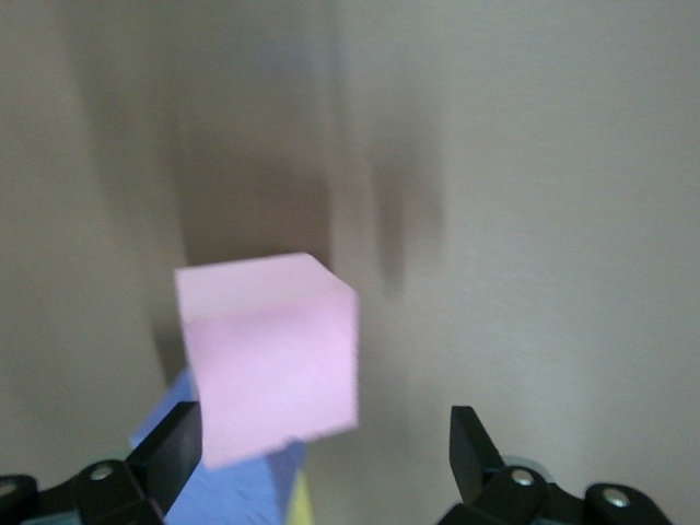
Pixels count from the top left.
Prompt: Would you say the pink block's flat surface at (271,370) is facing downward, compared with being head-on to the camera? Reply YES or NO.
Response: YES

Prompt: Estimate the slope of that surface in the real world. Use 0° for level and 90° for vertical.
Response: 22°

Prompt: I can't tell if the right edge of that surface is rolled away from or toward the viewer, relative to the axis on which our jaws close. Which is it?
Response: away

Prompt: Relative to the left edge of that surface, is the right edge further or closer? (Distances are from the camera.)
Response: further

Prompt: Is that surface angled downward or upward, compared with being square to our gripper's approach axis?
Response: down

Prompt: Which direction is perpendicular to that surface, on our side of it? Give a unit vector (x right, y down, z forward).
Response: (0.29, 0.28, -0.91)

